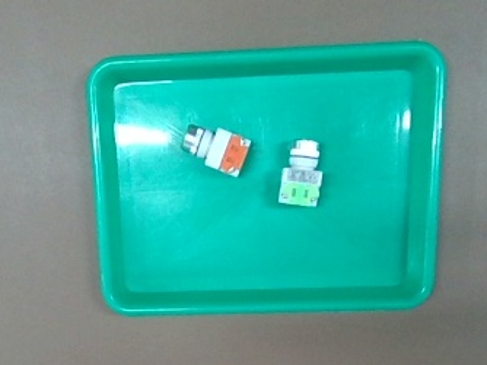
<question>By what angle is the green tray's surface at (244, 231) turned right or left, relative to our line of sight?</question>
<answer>right by 2 degrees</answer>
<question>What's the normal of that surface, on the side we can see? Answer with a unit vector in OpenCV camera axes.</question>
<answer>[0.03, 0.01, -1.00]</answer>
